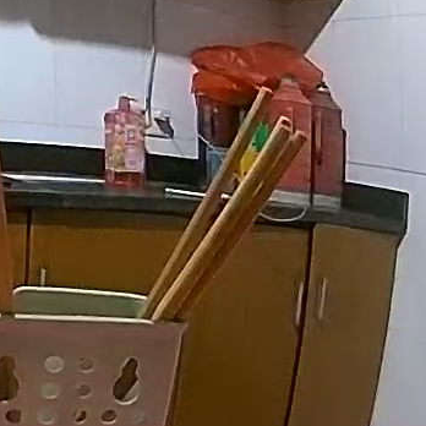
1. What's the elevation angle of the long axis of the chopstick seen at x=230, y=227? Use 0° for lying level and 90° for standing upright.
60°
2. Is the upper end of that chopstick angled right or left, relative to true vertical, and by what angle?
29° right
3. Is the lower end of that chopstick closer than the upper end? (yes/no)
No
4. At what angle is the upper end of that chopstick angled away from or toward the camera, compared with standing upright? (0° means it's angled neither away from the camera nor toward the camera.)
7° toward
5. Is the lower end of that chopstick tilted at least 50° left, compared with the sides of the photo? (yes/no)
No
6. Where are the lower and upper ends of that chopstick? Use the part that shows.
x=160, y=326 and x=296, y=126
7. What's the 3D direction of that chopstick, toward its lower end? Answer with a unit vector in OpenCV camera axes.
[-0.58, 0.80, 0.15]
